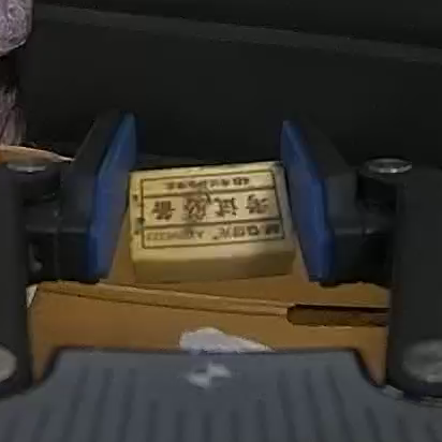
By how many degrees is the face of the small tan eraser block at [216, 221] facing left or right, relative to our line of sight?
6° left.
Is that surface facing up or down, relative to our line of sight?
Up.
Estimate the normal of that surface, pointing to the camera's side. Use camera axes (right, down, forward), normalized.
x=-0.08, y=-0.49, z=-0.87
